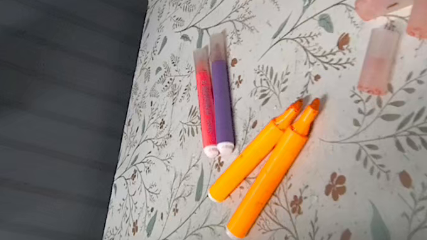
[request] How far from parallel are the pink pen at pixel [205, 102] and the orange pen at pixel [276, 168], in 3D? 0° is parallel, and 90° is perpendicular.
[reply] 70 deg
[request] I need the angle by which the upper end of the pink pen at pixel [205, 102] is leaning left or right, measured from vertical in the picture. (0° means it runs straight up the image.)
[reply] left by 5 deg
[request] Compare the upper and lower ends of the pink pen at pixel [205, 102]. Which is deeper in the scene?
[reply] the upper end
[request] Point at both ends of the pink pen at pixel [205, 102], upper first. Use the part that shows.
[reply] [201, 47] and [210, 157]
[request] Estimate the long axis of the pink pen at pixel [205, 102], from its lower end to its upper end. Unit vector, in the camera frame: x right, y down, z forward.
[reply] (-0.08, -0.77, 0.63)
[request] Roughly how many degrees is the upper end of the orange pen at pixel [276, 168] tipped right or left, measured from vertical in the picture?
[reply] right by 33 deg
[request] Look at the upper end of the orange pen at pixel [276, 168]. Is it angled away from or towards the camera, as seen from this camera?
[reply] towards the camera
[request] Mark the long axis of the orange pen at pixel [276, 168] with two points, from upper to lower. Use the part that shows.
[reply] [319, 100] and [231, 237]
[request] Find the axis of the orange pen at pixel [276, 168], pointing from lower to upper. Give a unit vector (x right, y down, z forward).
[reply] (0.47, -0.80, -0.37)
